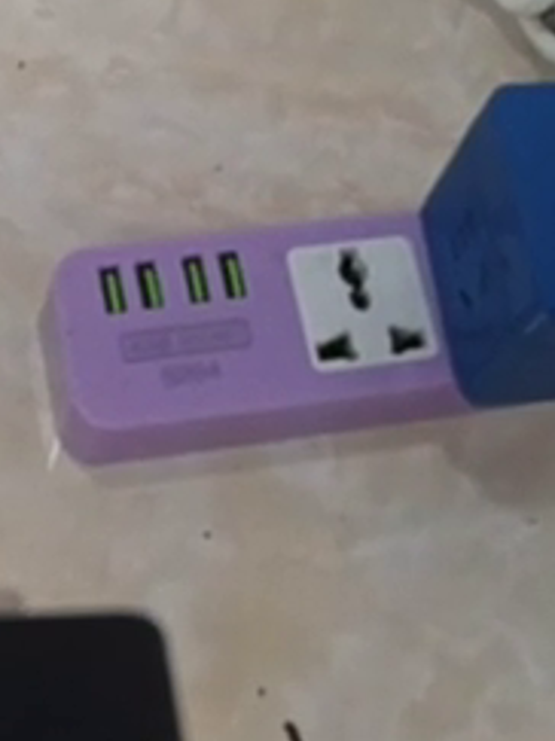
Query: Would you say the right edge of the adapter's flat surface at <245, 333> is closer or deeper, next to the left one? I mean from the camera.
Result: Deeper.
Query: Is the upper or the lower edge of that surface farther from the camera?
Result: Upper.
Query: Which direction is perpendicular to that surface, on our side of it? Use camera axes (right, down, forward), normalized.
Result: [0.22, -0.35, -0.91]
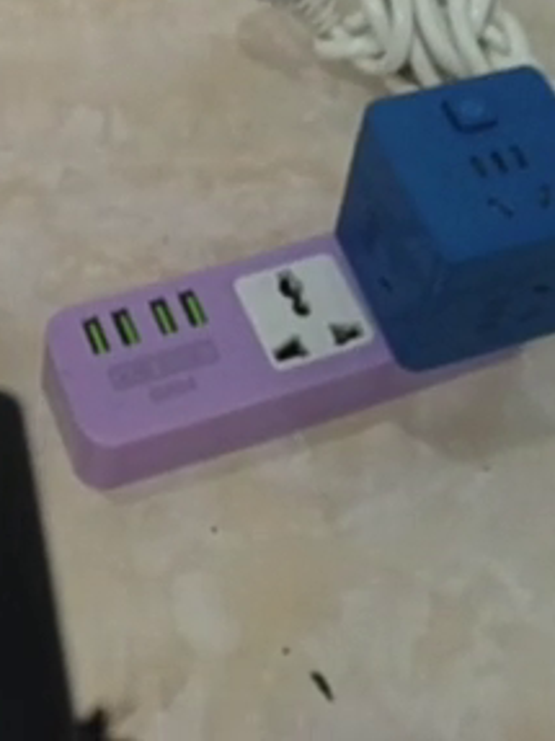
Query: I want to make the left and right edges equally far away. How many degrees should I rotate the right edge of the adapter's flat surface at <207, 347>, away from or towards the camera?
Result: Turn it 7 deg towards the camera.
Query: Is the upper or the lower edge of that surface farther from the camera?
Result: Upper.
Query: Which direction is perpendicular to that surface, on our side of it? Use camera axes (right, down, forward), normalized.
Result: [0.15, -0.49, -0.86]
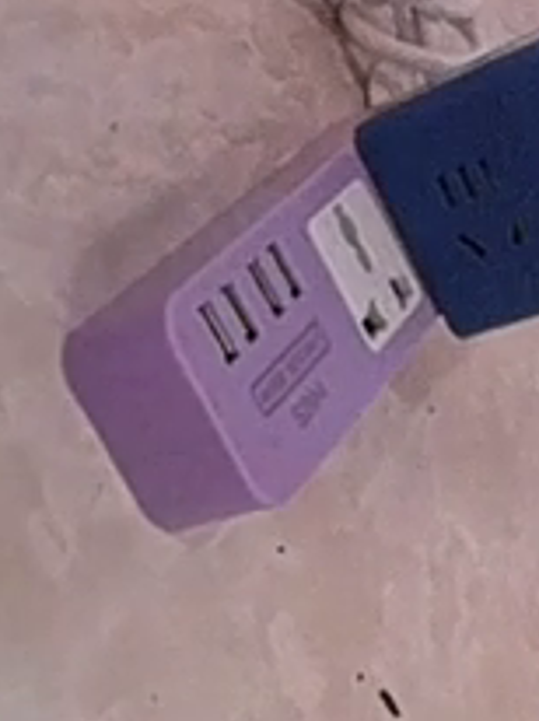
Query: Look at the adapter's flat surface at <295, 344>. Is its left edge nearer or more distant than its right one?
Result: Nearer.
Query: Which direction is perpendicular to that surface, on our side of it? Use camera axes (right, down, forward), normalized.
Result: [0.75, -0.27, -0.60]
